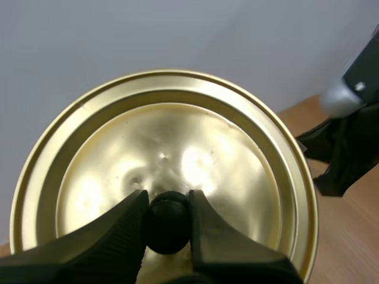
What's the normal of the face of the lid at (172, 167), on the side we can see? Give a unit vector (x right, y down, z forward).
[0.03, -0.18, -0.98]
